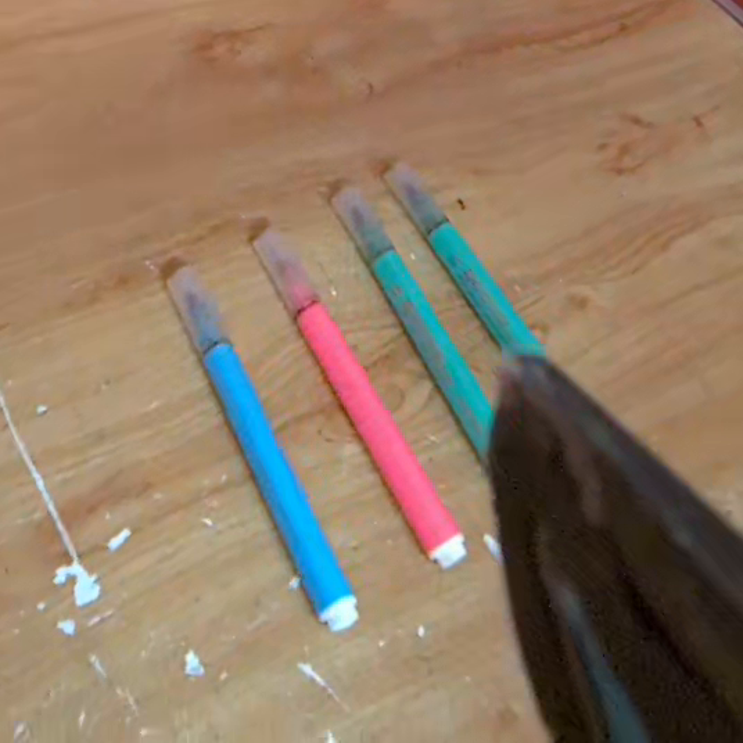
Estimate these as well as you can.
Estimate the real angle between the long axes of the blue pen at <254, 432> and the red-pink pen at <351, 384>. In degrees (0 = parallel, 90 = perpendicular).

2 degrees

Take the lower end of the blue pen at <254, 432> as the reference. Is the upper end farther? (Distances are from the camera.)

Yes

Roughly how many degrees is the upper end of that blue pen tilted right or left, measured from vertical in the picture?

25 degrees left

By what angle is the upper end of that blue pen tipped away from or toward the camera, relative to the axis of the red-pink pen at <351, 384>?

1 degree away from the camera

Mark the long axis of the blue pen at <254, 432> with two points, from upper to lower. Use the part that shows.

<177, 267> and <346, 628>

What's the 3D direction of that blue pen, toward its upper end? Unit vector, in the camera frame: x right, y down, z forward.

(-0.49, -0.83, 0.27)

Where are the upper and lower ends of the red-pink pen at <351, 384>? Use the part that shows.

<264, 233> and <455, 564>

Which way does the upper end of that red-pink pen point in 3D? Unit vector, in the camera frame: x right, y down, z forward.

(-0.51, -0.83, 0.25)

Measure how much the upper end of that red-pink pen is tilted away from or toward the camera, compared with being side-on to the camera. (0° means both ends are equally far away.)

15 degrees away from the camera

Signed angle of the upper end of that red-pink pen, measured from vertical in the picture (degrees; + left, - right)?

30

